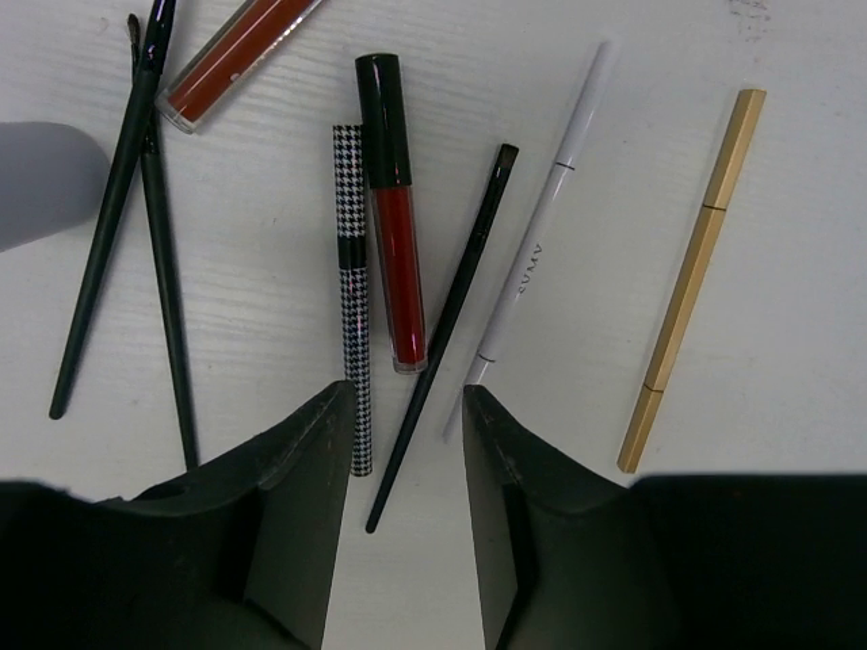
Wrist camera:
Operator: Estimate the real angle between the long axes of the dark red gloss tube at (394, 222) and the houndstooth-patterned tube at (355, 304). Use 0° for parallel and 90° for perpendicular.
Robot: 5 deg
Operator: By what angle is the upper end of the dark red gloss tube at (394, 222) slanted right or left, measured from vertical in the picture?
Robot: left by 7 deg
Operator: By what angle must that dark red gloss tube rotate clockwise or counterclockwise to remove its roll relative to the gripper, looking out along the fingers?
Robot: turn it clockwise by 6 deg
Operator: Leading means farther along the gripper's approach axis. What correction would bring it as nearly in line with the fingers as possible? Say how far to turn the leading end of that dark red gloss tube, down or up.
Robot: turn it down by 63 deg
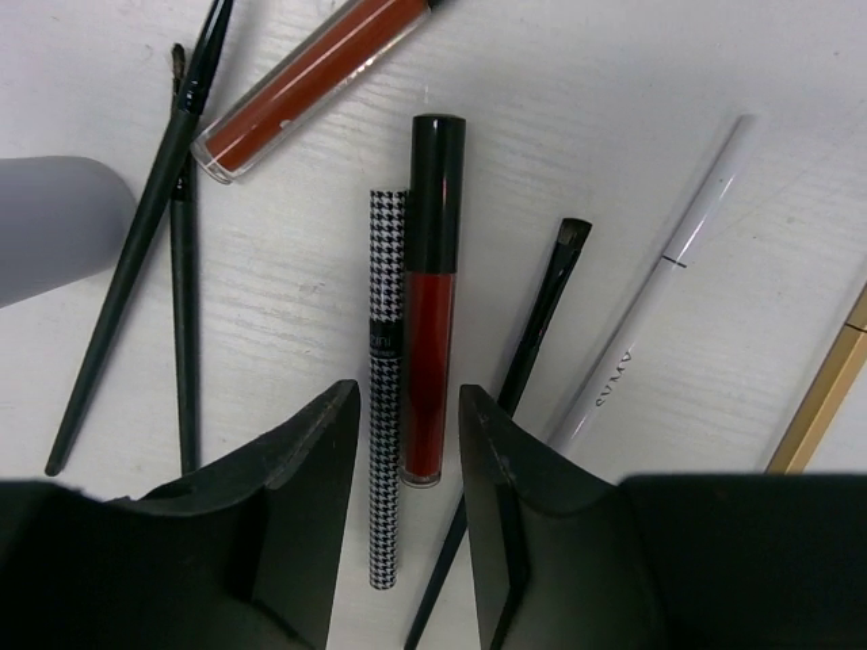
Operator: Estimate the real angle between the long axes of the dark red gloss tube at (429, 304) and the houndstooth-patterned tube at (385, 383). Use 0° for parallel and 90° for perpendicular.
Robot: 1 deg
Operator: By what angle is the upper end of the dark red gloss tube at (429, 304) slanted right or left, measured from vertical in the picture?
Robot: right by 3 deg
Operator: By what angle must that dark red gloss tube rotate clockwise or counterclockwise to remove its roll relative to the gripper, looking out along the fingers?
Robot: turn it counterclockwise by 3 deg
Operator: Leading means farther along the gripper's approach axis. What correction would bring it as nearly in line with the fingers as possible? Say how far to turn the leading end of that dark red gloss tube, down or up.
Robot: turn it down by 60 deg
